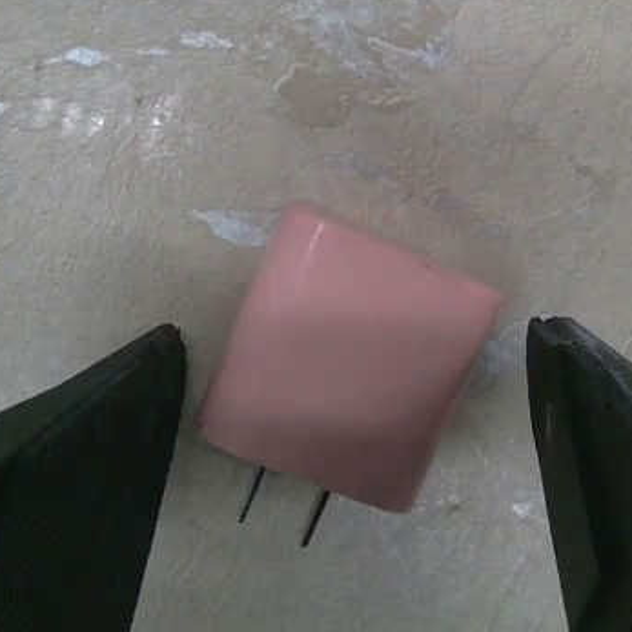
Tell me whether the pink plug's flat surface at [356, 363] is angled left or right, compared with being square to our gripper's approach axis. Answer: right
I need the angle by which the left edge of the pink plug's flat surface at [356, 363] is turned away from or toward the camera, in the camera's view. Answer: toward the camera by 4 degrees
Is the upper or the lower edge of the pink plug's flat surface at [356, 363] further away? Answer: the lower edge
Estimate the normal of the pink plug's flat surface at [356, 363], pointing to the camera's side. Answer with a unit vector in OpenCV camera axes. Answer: x=0.01, y=0.21, z=-0.98
